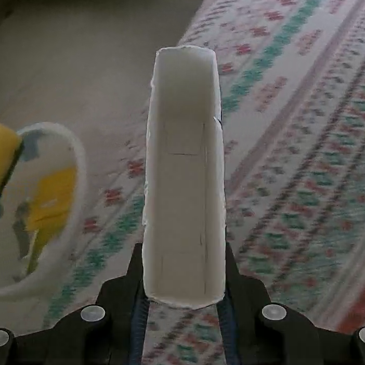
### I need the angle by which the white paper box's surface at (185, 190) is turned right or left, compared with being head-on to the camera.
Left by 9 deg.

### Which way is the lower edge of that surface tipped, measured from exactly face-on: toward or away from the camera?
Toward the camera.

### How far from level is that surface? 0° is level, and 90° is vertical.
10 deg.

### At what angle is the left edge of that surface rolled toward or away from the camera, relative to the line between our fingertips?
Away from the camera by 10 deg.

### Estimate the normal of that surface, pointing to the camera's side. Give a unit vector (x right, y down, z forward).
[-0.16, -0.30, -0.94]

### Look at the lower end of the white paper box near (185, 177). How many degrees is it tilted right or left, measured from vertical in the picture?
0 deg.

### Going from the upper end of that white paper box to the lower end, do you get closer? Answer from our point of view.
Yes.

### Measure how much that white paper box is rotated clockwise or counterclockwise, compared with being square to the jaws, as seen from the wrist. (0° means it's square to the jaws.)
0 deg.

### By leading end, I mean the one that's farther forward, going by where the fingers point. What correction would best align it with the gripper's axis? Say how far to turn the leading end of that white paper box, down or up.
Turn it down by 55 deg.

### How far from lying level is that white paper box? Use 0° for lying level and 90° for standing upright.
7 deg.

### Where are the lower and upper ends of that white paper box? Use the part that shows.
(185, 308) and (185, 45)

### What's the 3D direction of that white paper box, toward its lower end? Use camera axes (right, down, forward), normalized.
[0.00, 0.95, -0.31]

